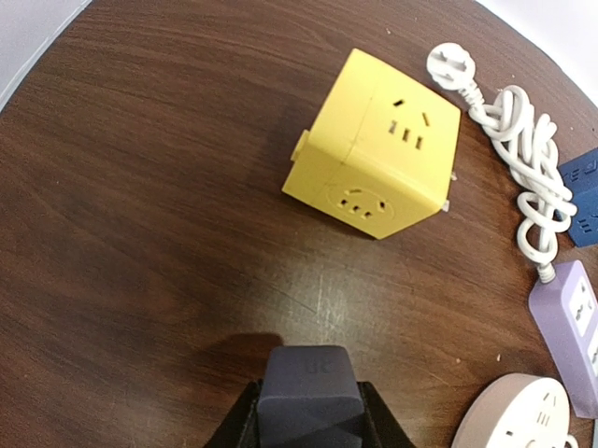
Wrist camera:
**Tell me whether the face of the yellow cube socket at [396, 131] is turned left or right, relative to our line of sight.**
Right

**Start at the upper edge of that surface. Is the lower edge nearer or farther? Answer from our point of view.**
Nearer

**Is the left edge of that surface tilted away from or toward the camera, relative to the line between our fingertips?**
Toward

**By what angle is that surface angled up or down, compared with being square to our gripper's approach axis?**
Up by 38 degrees

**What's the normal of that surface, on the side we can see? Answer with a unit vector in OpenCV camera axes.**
[0.22, -0.26, -0.94]

